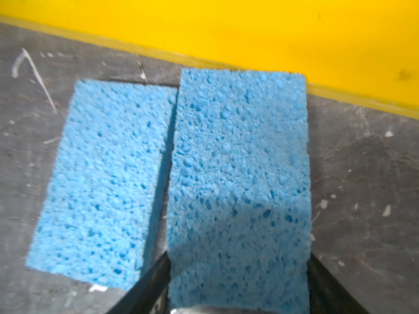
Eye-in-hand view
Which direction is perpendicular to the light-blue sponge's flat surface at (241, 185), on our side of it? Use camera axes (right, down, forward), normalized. (-0.17, -0.26, -0.95)
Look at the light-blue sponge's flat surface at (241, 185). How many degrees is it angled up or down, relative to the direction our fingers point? 42° up.
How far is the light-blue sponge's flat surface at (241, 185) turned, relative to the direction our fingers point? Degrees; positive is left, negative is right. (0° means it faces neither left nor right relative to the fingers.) 2
